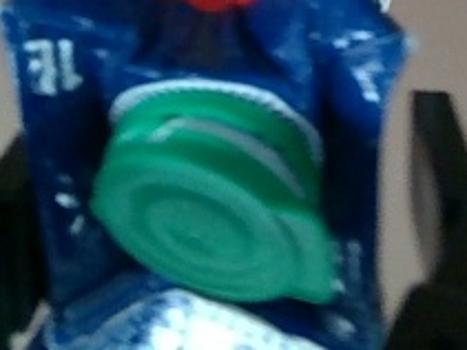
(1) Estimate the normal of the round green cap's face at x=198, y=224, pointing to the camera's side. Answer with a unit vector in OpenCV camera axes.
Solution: x=-0.24, y=0.77, z=-0.60
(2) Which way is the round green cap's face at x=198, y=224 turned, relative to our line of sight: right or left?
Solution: Left
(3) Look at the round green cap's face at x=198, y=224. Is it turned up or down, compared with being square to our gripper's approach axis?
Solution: Down
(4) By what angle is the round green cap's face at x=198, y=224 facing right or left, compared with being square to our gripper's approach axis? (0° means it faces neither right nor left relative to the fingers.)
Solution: Left by 12°
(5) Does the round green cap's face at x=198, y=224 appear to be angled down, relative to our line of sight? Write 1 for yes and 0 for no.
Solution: 1
